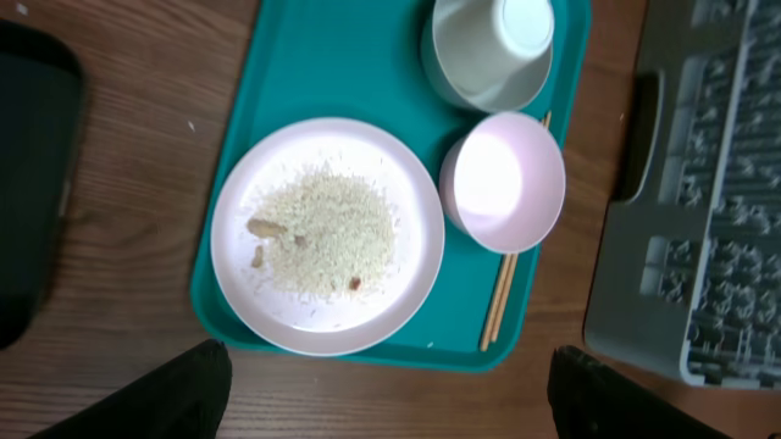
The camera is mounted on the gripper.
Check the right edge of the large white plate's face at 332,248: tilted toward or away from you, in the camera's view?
Away
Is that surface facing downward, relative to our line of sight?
Yep
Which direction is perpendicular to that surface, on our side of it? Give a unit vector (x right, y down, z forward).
x=0.37, y=0.11, z=-0.92
